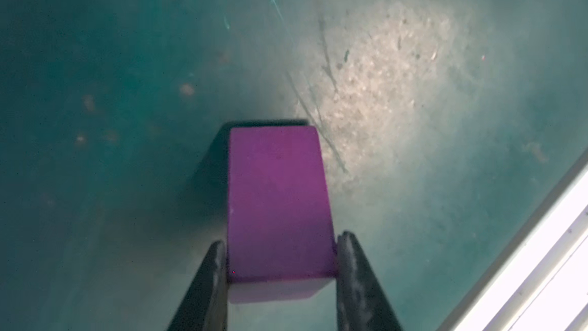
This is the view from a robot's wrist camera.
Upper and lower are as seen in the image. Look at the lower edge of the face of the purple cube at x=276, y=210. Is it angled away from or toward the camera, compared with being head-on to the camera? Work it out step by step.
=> Normal (right, down, forward): [0.08, -0.40, -0.91]
Result: toward
